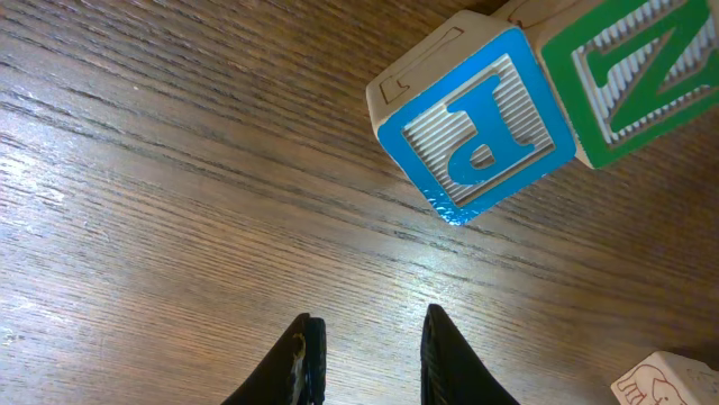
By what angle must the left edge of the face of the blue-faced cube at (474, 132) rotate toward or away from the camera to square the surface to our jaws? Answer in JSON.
{"turn": "away", "degrees": 1}
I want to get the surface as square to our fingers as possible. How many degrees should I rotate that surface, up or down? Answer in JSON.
{"turn": "up", "degrees": 6}
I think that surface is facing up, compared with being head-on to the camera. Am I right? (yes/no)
no
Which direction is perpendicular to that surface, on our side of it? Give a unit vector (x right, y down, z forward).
(0.02, 0.53, -0.85)
